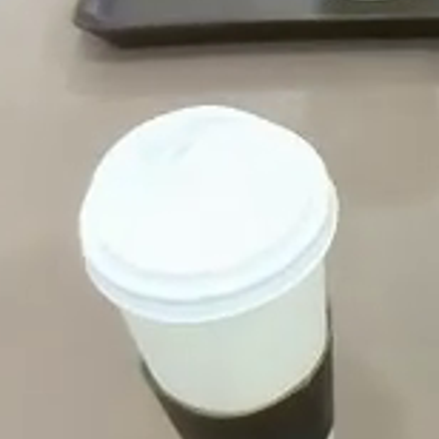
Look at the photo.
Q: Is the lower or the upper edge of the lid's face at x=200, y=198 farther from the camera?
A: The upper edge
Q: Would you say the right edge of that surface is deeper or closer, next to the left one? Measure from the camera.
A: Closer
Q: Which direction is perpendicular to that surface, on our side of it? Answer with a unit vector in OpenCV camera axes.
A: (-0.12, -0.68, -0.73)
